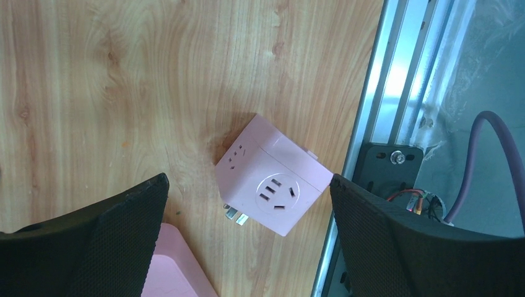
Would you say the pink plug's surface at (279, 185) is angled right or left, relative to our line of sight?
Right.
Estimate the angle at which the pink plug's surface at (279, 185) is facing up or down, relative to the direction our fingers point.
31 degrees up.
